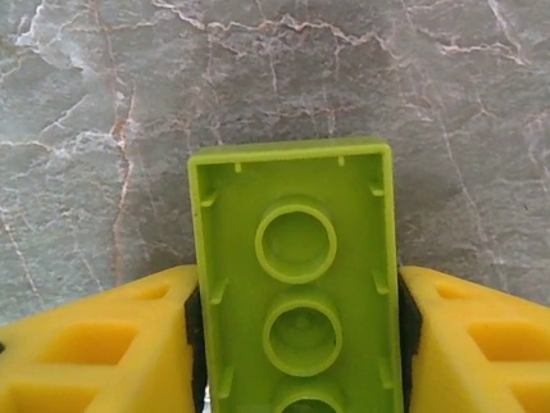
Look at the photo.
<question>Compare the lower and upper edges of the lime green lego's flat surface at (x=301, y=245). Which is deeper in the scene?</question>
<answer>The lower edge</answer>
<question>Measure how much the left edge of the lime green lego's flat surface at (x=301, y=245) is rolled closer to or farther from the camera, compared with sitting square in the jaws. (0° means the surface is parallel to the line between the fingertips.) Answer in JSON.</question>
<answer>{"direction": "none", "degrees": 0}</answer>
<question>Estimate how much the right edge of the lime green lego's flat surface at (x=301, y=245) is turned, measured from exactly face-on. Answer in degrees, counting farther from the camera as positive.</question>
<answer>0</answer>
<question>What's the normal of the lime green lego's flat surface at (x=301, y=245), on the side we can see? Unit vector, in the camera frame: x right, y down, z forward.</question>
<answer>(-0.05, 0.25, -0.97)</answer>
